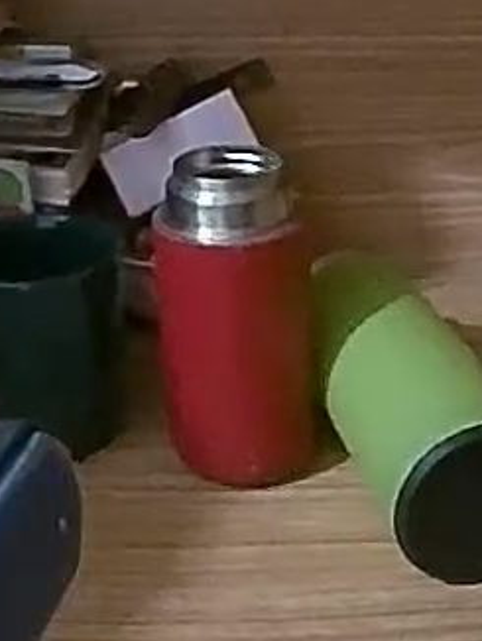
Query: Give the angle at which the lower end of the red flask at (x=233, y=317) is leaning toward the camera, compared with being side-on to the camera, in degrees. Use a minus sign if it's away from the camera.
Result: -23
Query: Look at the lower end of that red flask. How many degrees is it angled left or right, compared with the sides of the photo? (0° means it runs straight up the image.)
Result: Right by 6°
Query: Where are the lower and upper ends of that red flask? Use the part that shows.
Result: (x=252, y=488) and (x=218, y=145)
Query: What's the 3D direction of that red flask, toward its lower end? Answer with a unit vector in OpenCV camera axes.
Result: (0.08, 0.92, 0.39)
